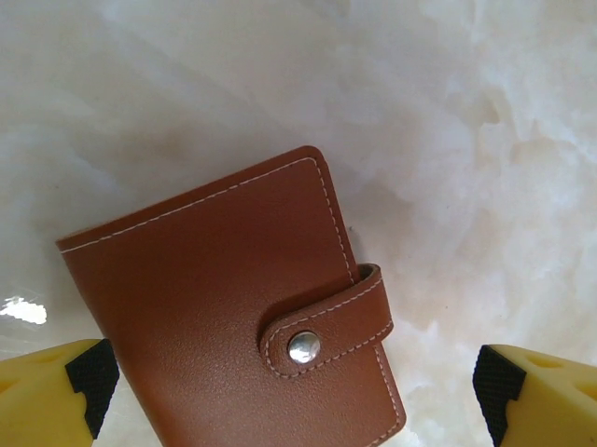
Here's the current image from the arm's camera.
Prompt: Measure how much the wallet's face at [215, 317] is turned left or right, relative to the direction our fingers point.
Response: right by 15°

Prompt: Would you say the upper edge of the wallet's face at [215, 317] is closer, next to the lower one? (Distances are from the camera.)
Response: yes

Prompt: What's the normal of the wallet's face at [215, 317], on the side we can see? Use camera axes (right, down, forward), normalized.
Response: [0.26, 0.17, -0.95]

